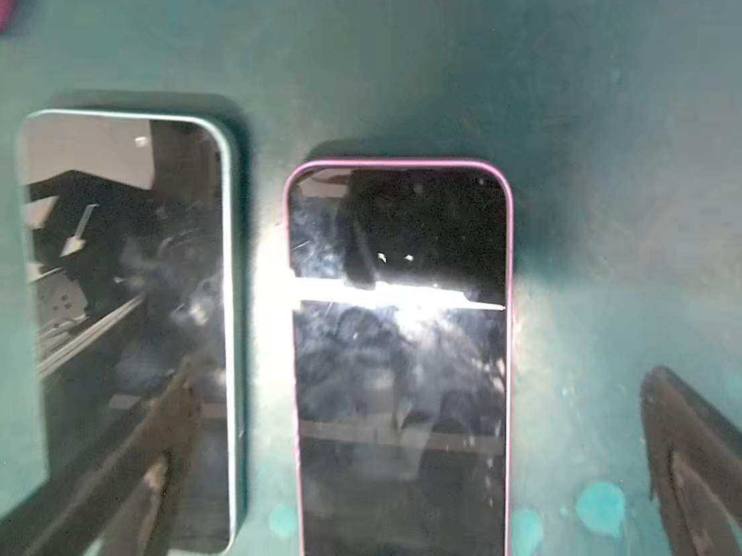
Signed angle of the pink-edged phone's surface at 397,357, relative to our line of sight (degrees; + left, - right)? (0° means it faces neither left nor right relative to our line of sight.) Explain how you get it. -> Normal (right, down, forward): (-0.20, 0.42, -0.89)
Result: 10
